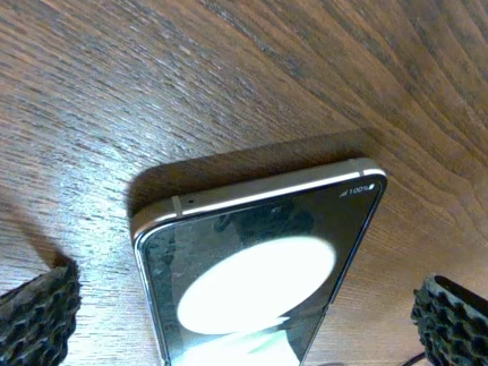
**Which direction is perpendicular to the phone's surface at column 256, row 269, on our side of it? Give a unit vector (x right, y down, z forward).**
[0.34, 0.68, -0.64]

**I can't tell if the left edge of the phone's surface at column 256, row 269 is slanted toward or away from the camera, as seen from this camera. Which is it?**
Toward

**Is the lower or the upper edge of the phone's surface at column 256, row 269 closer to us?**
Upper

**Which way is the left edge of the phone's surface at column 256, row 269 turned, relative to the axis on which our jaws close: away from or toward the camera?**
Toward

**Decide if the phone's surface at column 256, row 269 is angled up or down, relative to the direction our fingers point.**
Down

